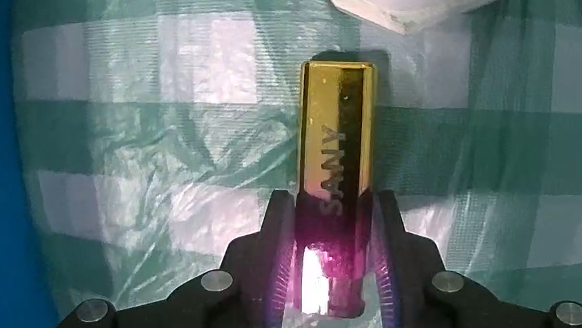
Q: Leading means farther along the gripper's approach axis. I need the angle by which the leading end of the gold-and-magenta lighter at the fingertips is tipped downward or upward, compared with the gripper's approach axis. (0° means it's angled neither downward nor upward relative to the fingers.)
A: upward by 75 degrees
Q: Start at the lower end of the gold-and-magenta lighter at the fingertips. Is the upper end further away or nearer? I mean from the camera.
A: nearer
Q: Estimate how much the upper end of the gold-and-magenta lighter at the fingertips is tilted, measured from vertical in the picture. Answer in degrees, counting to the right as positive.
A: 1
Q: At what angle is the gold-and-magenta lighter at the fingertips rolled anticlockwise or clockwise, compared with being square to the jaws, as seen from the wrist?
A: clockwise by 1 degree
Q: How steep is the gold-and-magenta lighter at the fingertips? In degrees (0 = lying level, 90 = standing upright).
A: 8 degrees
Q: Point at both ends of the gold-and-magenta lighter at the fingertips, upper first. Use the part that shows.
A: (x=336, y=61) and (x=332, y=317)
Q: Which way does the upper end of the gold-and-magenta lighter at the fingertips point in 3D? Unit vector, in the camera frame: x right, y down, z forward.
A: x=0.00, y=-0.99, z=-0.16
